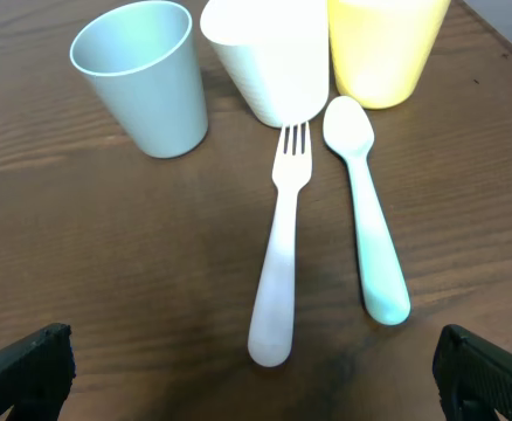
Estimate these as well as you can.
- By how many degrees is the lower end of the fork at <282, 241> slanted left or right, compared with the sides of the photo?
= left by 7°
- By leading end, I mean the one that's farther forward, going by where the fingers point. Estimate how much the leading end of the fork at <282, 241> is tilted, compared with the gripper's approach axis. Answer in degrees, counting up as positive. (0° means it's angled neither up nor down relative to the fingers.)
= 28
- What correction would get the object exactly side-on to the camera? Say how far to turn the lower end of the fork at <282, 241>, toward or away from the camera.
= turn it away from the camera by 36°
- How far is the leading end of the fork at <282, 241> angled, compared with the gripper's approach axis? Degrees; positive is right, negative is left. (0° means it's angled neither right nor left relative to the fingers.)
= 10
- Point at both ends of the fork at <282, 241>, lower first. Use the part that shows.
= <267, 366> and <296, 121>
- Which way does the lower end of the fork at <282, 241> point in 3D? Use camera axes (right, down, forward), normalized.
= x=-0.14, y=0.80, z=-0.59
